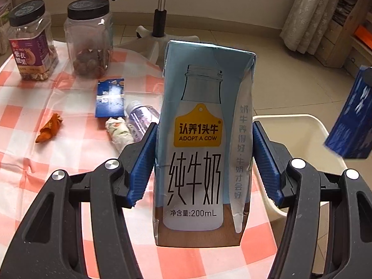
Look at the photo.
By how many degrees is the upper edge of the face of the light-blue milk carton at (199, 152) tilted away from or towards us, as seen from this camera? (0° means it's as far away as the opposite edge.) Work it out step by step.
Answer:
Normal (right, down, forward): x=0.13, y=0.09, z=-0.99
Result: 9 degrees towards
